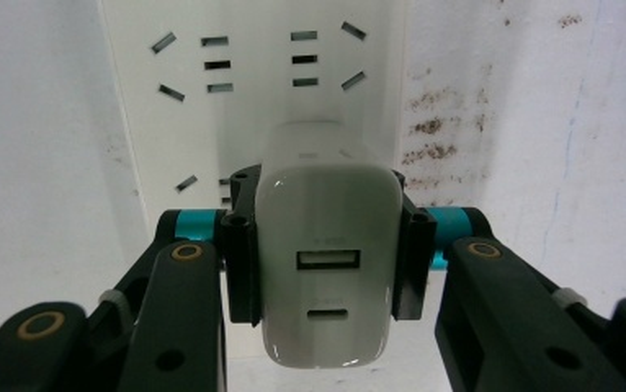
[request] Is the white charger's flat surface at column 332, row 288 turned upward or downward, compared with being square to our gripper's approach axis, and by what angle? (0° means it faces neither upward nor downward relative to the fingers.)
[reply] 0°
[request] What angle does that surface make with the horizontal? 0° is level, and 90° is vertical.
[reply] 4°
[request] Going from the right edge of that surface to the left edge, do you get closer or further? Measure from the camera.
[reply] closer
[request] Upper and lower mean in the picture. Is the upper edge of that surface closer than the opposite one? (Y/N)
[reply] Y
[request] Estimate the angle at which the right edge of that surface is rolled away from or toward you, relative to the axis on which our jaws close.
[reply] 0°
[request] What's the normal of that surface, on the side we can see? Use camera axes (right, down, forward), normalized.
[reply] [0.09, 0.31, -0.95]
